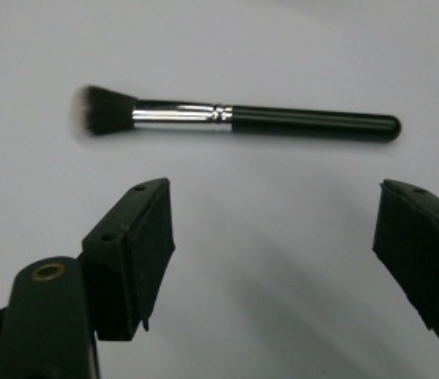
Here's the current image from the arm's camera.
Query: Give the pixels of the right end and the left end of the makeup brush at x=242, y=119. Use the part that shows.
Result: x=400, y=129 and x=82, y=110
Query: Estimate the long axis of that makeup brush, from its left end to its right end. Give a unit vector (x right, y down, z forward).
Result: x=0.98, y=0.08, z=-0.18
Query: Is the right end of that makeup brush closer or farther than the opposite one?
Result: closer
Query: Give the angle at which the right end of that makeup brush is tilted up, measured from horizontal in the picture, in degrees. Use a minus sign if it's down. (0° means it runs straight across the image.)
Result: -3
